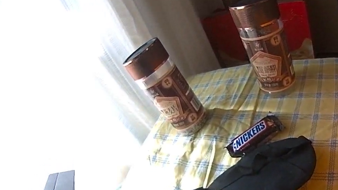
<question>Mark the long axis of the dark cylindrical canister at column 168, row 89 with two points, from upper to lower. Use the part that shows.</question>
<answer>column 138, row 48 and column 199, row 129</answer>
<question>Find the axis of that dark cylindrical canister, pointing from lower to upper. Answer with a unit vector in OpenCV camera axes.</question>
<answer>[-0.59, -0.73, -0.35]</answer>
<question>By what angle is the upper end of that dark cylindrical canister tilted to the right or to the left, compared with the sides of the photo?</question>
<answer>Left by 37 degrees.</answer>
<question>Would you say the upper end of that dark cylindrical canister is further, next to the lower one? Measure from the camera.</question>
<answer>No.</answer>
